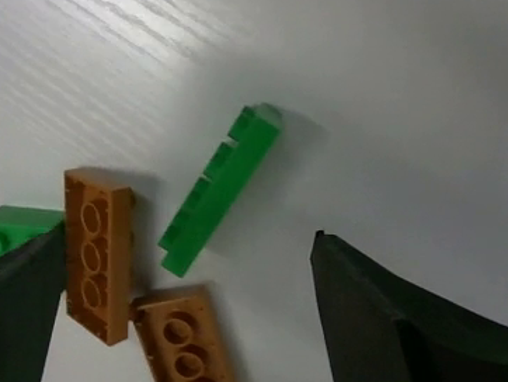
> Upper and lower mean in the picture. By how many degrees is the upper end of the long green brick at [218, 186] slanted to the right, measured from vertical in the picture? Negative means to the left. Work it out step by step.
Ends: upper [271, 104]; lower [165, 269]
Result: 33
